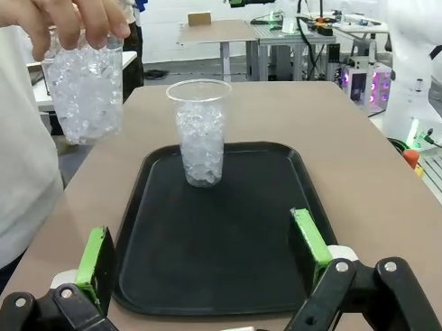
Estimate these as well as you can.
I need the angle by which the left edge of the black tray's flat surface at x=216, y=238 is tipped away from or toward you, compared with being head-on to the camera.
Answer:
2 deg away
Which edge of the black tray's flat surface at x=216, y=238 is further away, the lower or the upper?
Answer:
upper
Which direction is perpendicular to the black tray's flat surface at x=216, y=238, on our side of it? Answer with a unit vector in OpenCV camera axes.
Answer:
x=-0.02, y=-0.84, z=-0.55
